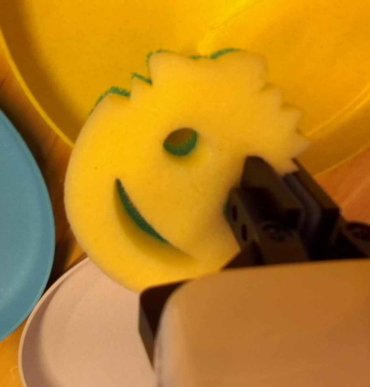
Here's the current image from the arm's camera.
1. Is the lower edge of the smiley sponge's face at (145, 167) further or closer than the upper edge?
Further
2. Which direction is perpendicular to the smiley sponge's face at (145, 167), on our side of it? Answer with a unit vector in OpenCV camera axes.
[0.21, 0.37, -0.90]
